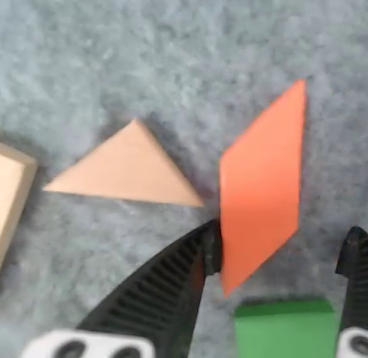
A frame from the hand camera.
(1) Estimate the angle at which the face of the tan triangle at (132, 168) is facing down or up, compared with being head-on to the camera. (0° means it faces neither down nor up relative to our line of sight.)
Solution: Down by 11 degrees
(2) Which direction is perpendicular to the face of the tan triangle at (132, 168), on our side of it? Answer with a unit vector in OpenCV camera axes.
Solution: x=-0.03, y=0.21, z=-0.98
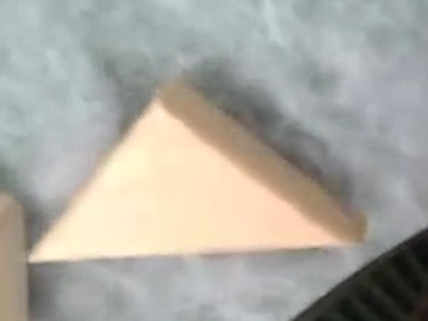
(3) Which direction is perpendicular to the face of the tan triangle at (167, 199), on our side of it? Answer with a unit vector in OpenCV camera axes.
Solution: x=-0.35, y=0.42, z=-0.84
